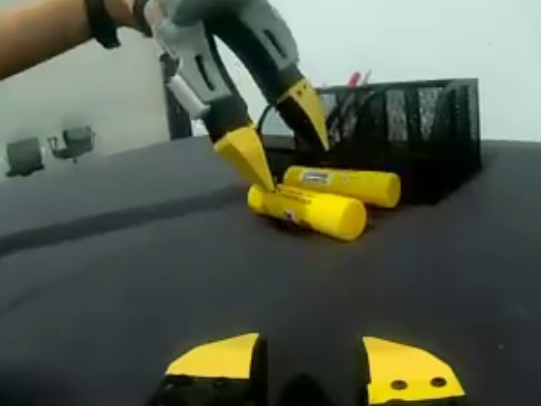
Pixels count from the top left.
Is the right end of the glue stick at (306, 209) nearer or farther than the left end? Nearer.
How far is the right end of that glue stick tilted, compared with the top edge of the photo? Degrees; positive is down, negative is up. 13
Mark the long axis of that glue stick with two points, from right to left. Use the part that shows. (365, 222) and (247, 196)
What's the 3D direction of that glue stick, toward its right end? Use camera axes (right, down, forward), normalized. [0.63, 0.15, -0.76]
